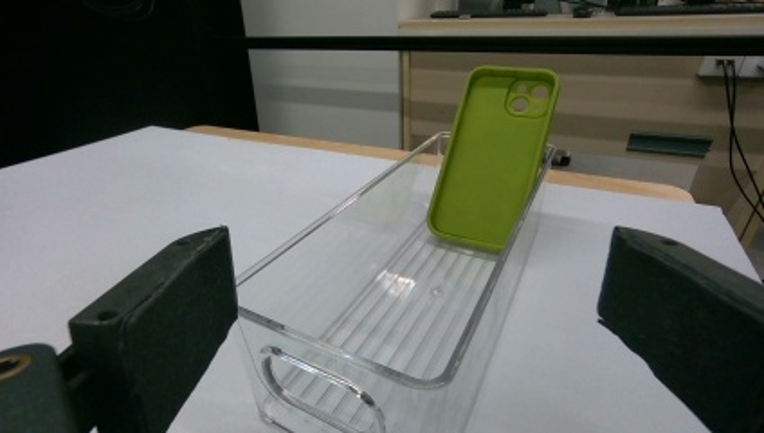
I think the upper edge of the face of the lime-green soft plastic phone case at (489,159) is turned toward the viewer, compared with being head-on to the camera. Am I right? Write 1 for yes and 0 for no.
0

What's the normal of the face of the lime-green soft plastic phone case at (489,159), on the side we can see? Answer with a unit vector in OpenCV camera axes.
[-0.34, -0.23, -0.91]

